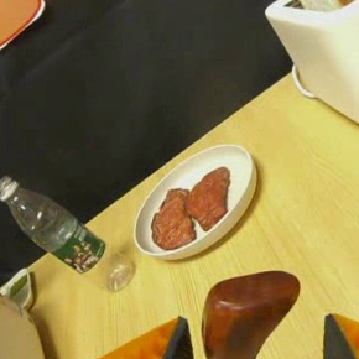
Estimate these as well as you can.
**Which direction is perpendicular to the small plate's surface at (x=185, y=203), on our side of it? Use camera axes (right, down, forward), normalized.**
x=-0.62, y=-0.63, z=-0.47

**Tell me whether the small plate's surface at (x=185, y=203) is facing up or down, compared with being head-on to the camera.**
Up.

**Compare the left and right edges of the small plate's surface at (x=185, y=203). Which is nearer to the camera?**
Right.

